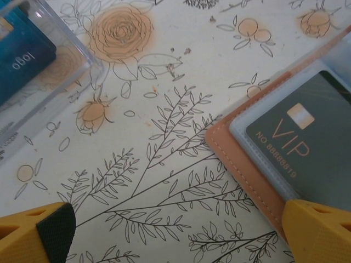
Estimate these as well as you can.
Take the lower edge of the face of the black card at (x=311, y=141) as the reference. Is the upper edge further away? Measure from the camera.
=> Yes
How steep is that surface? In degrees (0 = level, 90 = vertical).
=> 1 degree
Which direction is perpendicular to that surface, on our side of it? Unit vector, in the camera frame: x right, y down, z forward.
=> x=-0.08, y=-0.24, z=-0.97
